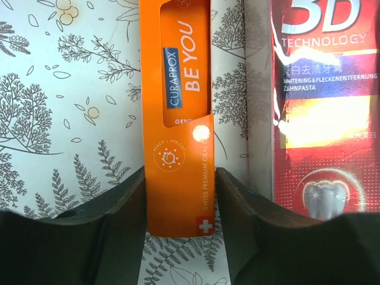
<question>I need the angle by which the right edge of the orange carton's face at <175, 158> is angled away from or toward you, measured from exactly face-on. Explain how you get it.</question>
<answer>Normal (right, down, forward): (0.07, 0.06, -1.00)
Result: 1 degree away</answer>
